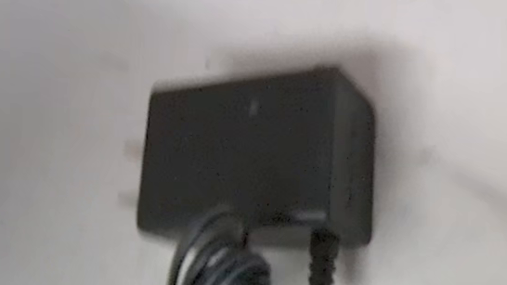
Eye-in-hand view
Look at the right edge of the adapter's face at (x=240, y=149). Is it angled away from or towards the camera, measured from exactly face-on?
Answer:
Towards
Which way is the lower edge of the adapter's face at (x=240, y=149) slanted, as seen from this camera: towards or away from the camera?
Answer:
Towards
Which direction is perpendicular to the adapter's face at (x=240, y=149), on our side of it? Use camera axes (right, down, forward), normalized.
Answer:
(-0.54, -0.27, -0.80)
